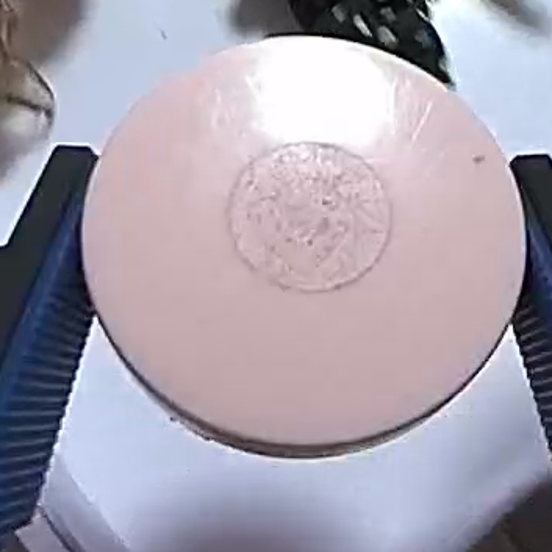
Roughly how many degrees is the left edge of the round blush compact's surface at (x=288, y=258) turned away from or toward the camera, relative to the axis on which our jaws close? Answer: toward the camera by 1 deg
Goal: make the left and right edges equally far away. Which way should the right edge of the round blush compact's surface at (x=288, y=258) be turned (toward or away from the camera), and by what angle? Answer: turn it toward the camera by 1 deg
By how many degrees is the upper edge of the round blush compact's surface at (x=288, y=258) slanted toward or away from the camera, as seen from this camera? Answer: away from the camera by 17 deg
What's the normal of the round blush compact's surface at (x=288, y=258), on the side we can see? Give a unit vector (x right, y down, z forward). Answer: [0.01, -0.27, -0.96]
